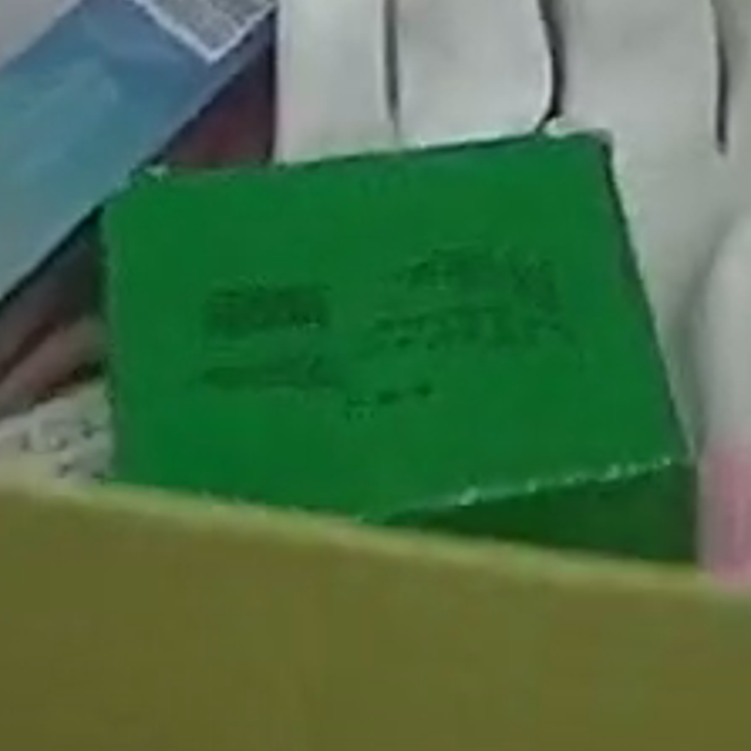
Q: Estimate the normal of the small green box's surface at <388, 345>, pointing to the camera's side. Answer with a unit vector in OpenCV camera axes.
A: x=-0.08, y=-0.72, z=-0.69
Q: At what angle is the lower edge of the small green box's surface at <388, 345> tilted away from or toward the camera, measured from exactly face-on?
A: 47° toward the camera
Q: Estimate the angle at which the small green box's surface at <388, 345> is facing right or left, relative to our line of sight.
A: 6° left
